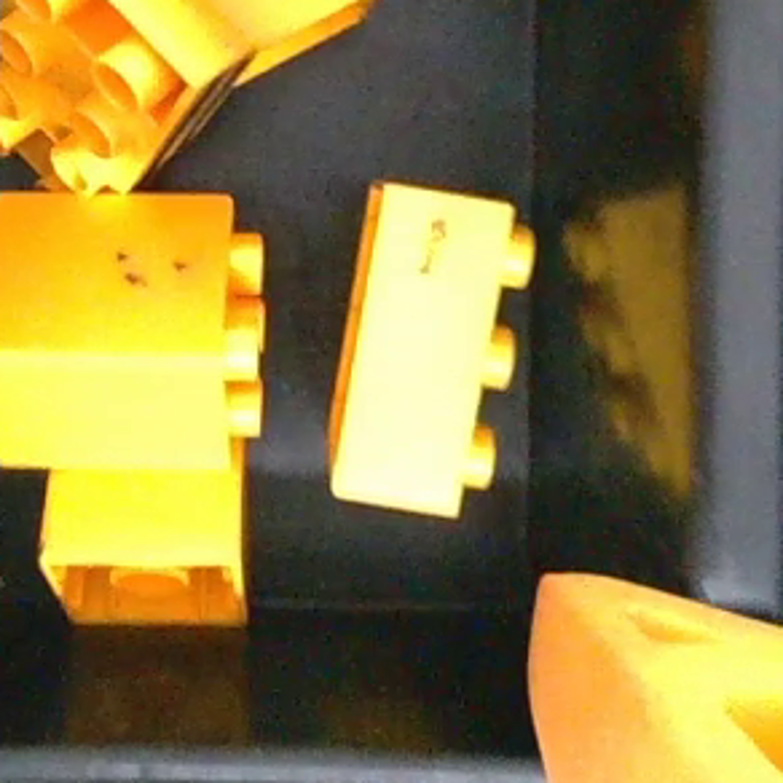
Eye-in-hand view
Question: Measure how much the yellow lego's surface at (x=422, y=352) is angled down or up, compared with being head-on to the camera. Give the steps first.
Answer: Normal (right, down, forward): (0.08, 0.20, -0.98)
Result: 10° down

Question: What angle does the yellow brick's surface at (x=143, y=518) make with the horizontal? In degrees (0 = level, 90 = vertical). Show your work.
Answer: Normal (right, down, forward): (0.10, -0.33, -0.94)
Up: (0.07, 0.22, -0.97)
Result: 32°

